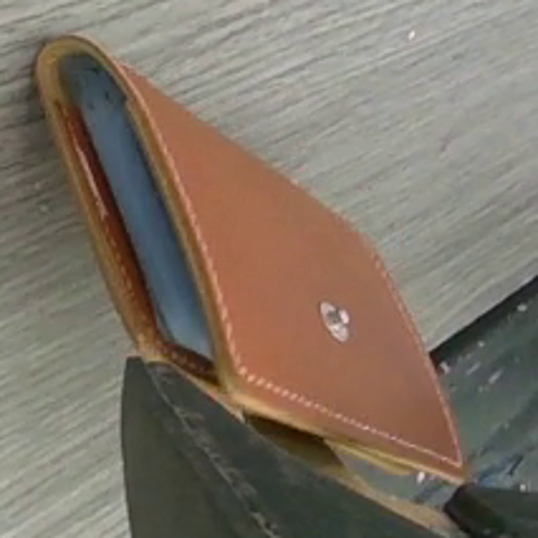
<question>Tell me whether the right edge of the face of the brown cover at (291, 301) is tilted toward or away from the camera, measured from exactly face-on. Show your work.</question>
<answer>Normal (right, down, forward): [0.80, -0.47, -0.37]
Result: Away from the camera.</answer>
